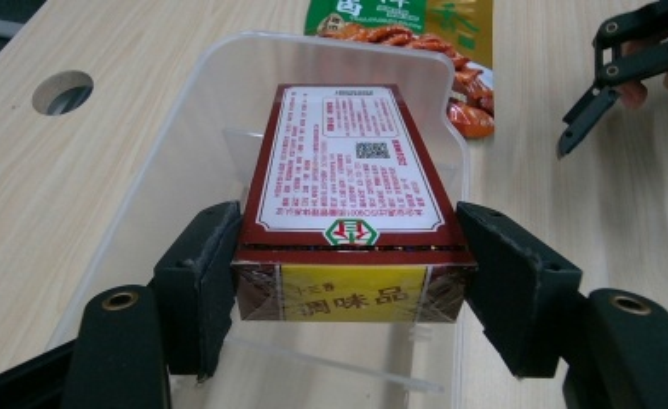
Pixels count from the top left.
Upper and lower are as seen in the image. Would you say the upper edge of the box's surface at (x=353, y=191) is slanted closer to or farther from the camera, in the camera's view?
farther

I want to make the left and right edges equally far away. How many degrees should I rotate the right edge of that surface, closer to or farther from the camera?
turn it 6° closer to the camera

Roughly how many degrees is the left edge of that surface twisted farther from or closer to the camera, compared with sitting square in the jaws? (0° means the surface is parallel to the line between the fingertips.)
0°

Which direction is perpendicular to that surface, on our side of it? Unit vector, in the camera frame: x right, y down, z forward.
x=0.03, y=-0.75, z=-0.66

